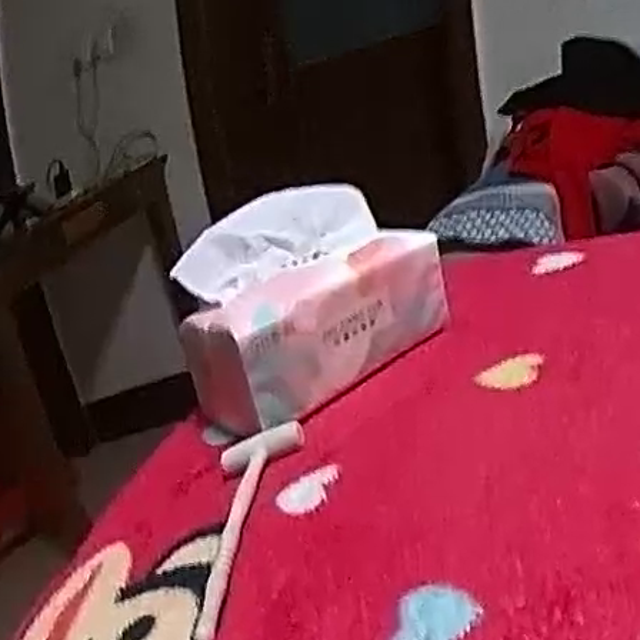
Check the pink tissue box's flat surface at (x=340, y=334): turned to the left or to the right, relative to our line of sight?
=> Right.
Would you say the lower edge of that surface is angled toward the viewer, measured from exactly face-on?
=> No.
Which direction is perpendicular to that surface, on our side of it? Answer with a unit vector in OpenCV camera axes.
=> [0.51, 0.15, -0.85]
